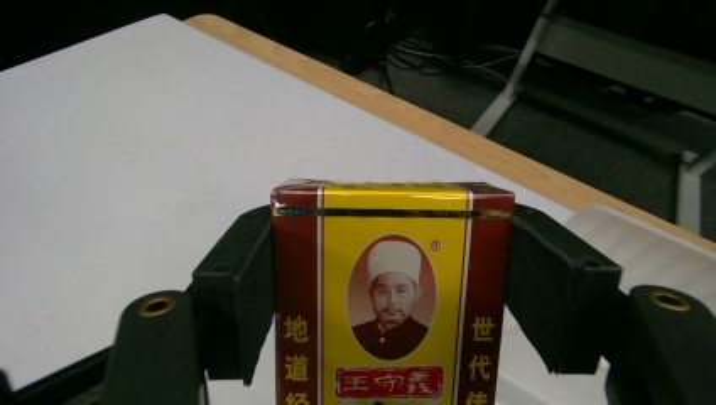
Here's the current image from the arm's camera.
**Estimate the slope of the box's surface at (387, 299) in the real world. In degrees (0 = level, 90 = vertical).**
48°.

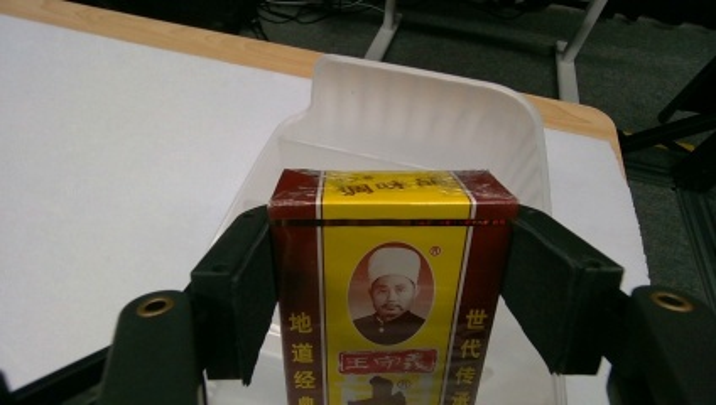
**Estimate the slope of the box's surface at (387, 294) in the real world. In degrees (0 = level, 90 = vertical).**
55°.

